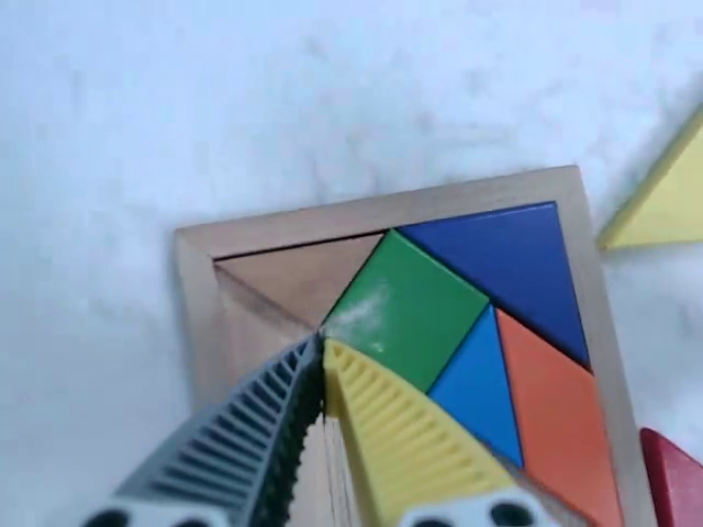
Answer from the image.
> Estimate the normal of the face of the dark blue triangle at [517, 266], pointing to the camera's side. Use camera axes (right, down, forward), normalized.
(0.08, -0.04, -1.00)
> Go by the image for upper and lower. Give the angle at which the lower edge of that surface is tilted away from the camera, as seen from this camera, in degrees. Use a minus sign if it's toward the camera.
-2
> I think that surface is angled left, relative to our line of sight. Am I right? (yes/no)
No.
